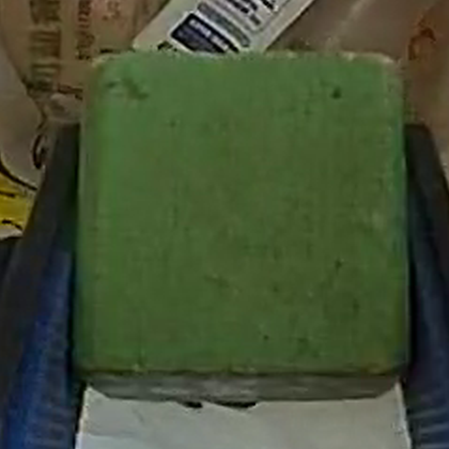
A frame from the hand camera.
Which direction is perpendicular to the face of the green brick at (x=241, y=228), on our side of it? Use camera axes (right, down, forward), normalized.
(-0.04, -0.18, -0.98)
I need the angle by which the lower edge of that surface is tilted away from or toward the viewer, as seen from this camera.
Toward the viewer by 10°.
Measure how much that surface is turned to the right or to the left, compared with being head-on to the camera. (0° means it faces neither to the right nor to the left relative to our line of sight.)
To the left by 2°.
